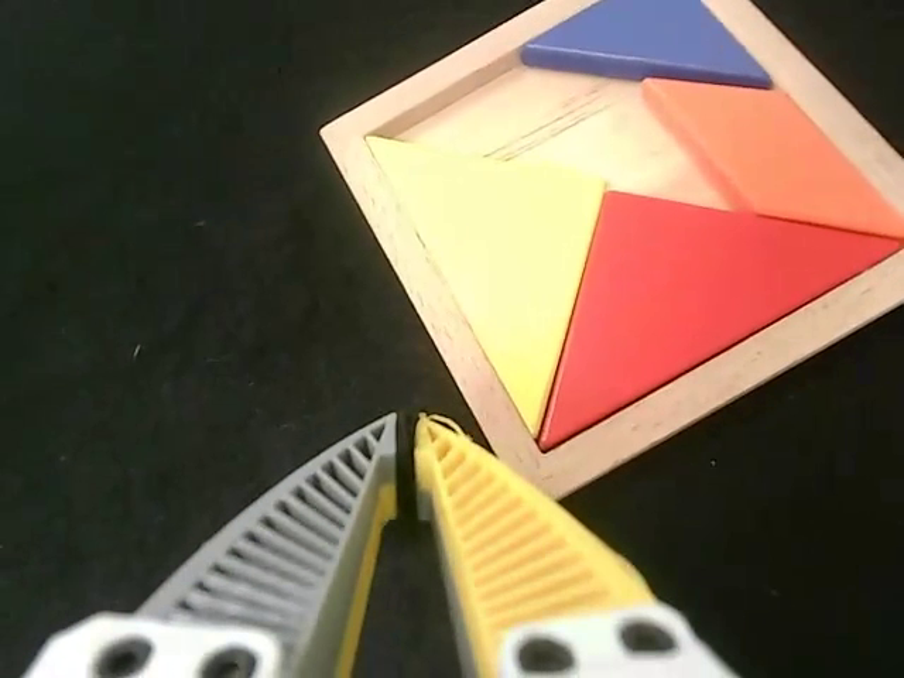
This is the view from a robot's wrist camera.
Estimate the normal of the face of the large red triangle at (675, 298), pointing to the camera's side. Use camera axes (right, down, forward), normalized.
(-0.14, -0.27, -0.95)
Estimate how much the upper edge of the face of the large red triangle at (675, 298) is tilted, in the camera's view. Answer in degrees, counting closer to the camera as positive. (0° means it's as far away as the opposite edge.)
-20
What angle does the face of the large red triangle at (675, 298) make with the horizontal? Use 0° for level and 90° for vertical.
0°.
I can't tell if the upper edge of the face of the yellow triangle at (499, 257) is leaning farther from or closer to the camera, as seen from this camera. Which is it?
Farther.
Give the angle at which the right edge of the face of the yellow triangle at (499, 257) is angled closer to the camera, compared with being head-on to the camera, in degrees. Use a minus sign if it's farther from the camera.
4
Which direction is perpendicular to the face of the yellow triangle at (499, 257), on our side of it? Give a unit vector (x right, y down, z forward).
(-0.13, -0.28, -0.95)
